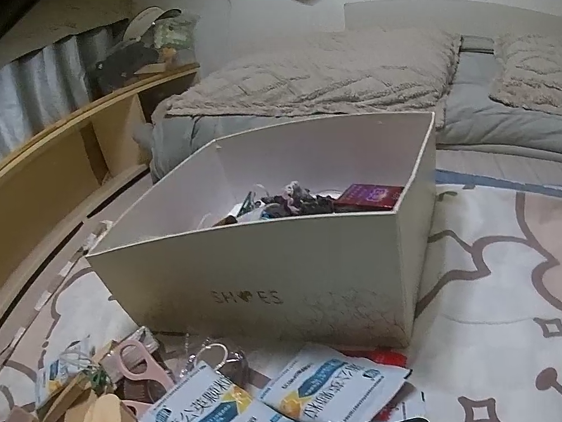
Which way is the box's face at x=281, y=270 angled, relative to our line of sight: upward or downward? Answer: Down.
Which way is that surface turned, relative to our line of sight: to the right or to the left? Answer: Left.
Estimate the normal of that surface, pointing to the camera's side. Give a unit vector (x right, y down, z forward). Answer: (-0.37, 0.51, -0.77)
